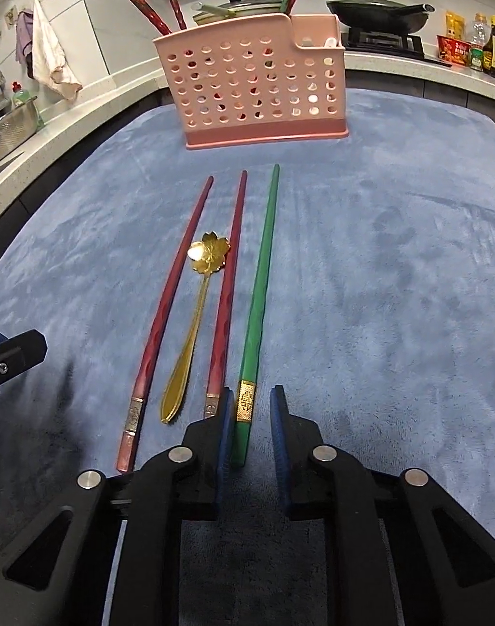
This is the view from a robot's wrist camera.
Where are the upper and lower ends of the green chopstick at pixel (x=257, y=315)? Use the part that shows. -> (x=276, y=163) and (x=236, y=466)
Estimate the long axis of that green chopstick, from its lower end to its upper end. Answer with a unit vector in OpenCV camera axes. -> [0.13, -0.83, 0.55]
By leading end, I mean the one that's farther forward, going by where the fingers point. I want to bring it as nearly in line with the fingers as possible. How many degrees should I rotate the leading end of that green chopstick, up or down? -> turn it down by 44°
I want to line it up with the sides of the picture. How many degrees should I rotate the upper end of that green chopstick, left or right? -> turn it left by 8°
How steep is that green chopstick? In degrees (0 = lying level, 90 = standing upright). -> 1°
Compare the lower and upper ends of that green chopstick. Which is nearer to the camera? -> lower
